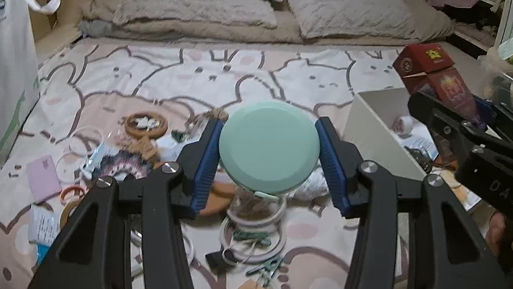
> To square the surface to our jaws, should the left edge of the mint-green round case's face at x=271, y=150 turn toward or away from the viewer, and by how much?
0 deg
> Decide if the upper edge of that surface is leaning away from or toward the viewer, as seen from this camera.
away
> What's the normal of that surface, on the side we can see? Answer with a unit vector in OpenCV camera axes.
(-0.03, -0.22, -0.98)
